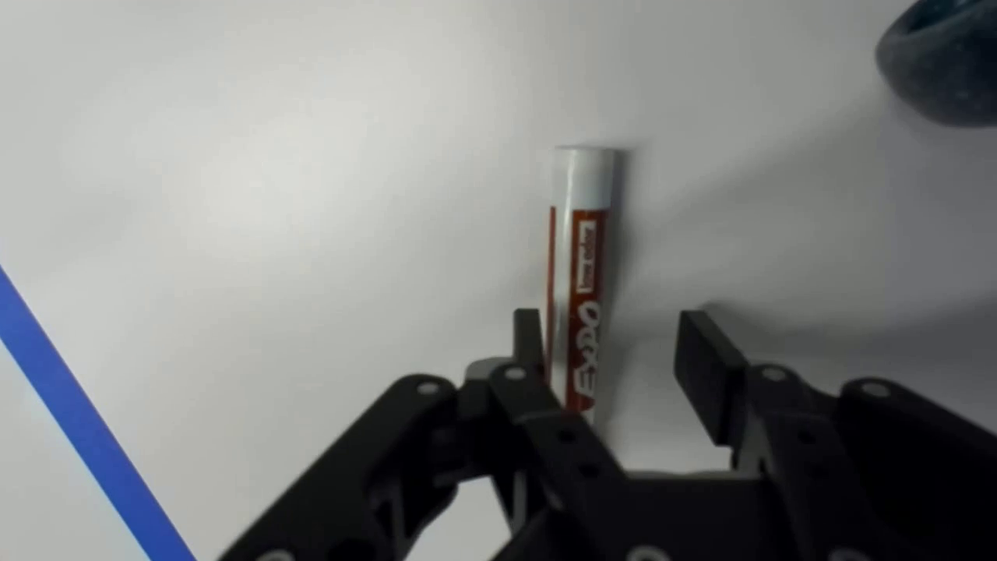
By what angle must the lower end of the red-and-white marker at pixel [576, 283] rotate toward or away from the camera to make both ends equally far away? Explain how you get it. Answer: Ends: lower [568, 420]; upper [584, 146]
Axis, upper to lower (right, down, forward): (-0.03, 0.98, 0.17)
Result: turn it 10 degrees toward the camera
